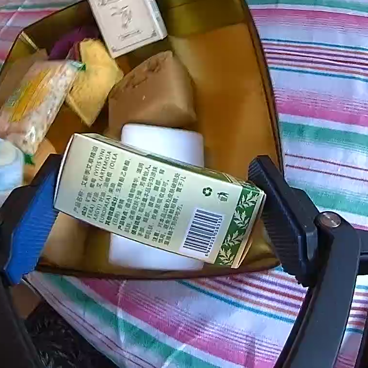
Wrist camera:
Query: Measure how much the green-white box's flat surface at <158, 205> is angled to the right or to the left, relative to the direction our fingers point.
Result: to the left by 5°
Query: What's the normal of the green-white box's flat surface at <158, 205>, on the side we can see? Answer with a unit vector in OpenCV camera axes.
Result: x=0.02, y=0.01, z=-1.00
